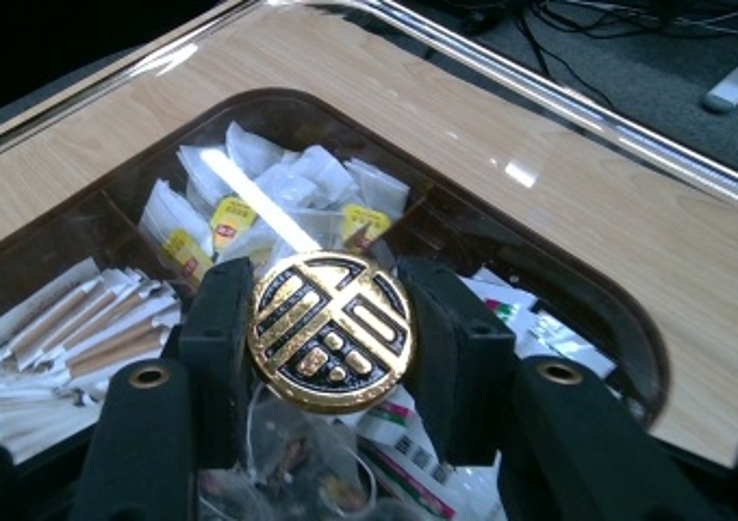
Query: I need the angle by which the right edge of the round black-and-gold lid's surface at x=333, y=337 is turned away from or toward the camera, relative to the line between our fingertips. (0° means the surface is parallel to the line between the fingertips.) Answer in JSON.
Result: {"direction": "toward", "degrees": 4}
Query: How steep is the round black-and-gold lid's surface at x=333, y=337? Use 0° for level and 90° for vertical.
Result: 3 degrees
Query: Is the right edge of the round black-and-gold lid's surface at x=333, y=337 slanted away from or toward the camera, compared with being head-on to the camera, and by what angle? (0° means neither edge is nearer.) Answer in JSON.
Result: {"direction": "away", "degrees": 1}
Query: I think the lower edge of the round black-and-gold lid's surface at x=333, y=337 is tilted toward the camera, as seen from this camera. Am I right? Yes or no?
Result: yes
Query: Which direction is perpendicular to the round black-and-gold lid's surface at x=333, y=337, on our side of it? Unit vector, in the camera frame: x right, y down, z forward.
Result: x=0.08, y=-0.51, z=-0.86
